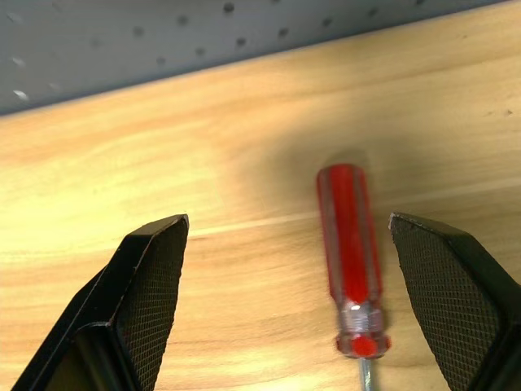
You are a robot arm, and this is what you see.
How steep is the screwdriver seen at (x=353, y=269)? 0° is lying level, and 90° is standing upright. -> 0 degrees
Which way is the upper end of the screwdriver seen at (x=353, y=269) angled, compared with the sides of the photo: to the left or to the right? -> left
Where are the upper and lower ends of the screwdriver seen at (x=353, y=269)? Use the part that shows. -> (x=338, y=164) and (x=371, y=390)
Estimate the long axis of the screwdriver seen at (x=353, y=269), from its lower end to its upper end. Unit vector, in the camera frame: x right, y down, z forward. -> (-0.07, -0.96, 0.27)
